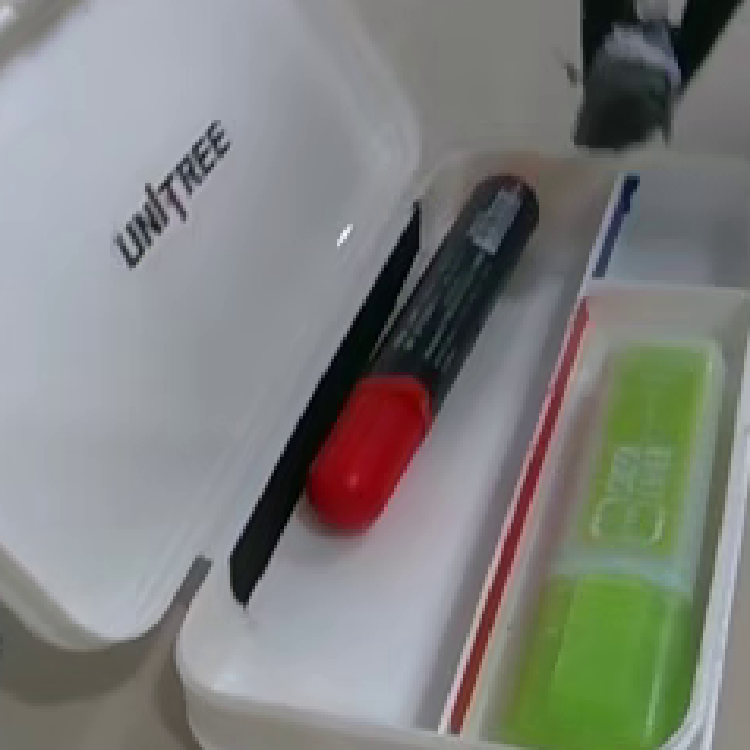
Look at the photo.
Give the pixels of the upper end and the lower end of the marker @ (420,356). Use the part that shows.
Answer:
(519,179) and (325,523)
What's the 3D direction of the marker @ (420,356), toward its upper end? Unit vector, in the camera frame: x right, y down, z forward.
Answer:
x=0.35, y=-0.58, z=0.74
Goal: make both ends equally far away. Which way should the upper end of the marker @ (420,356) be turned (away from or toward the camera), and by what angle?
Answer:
Turn it toward the camera by 51°
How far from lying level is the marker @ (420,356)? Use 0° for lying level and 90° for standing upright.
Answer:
0°
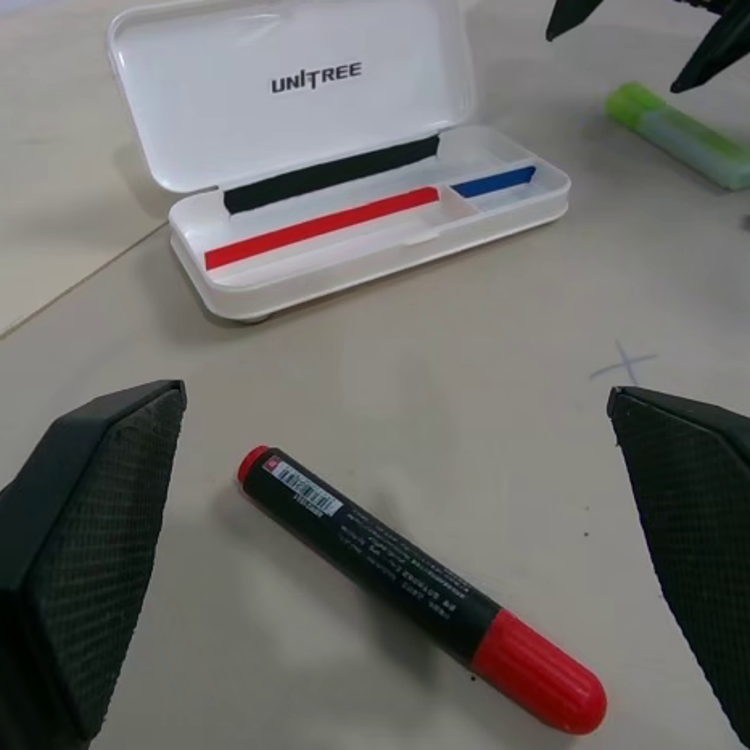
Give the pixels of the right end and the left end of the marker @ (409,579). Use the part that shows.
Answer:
(601,720) and (245,458)
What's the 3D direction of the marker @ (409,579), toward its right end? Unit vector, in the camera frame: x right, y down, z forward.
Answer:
x=0.79, y=0.47, z=-0.39
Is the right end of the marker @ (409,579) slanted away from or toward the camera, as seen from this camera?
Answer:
Toward
